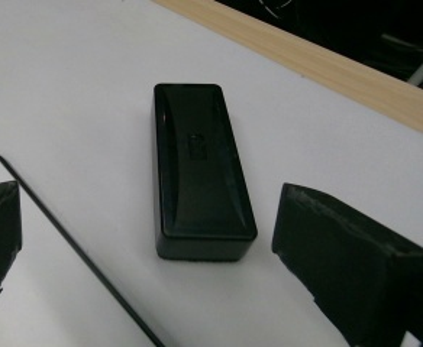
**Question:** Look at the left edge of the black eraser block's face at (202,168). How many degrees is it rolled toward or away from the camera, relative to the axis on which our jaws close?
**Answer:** 1 deg away from the camera.

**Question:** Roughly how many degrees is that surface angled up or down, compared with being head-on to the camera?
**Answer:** 38 deg up.

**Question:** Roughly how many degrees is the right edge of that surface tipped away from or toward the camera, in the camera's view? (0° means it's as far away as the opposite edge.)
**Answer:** 15 deg away from the camera.

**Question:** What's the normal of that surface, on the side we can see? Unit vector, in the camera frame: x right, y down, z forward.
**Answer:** [0.22, -0.59, -0.78]

